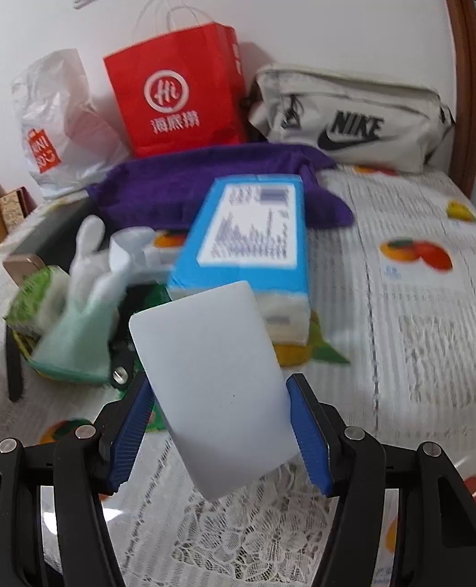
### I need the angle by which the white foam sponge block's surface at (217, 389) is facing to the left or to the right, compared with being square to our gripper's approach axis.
right by 9°

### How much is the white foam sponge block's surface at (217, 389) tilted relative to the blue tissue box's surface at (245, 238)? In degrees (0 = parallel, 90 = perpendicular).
35°

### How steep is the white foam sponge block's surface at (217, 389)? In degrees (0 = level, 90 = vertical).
37°

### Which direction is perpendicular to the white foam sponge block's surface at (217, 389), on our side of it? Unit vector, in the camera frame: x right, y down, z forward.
x=0.20, y=-0.21, z=-0.96

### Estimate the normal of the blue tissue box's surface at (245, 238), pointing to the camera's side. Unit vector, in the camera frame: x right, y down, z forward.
x=-0.12, y=-0.66, z=-0.74

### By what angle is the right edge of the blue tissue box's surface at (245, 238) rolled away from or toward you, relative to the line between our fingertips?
toward by 10°

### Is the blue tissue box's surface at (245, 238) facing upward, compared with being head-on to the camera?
yes

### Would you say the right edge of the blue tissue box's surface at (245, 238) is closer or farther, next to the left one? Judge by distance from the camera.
closer

